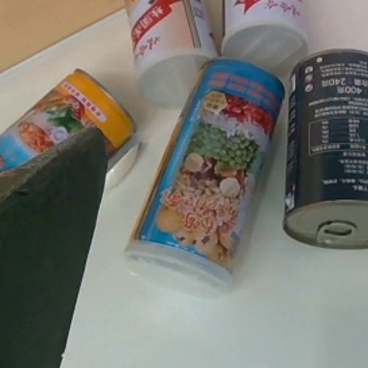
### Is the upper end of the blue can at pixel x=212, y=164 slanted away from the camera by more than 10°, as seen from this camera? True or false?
true

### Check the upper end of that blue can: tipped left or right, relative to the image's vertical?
right

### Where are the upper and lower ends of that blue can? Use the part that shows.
x=249, y=64 and x=173, y=272

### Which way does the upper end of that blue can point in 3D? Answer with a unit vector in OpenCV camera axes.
(0.34, -0.88, 0.33)

